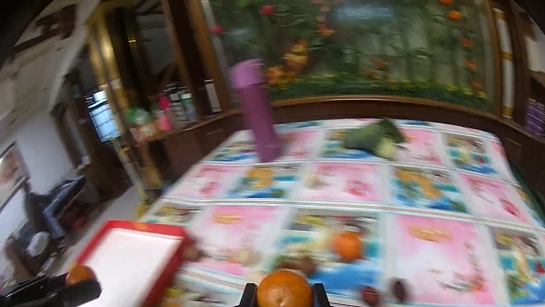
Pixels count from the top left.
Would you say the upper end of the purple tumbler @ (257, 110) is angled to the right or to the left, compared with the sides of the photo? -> Left.
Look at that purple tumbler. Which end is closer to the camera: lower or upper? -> Upper.
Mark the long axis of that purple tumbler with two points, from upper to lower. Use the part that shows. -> (242, 61) and (272, 161)
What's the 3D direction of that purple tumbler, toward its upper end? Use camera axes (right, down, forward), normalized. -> (-0.25, -0.89, -0.38)
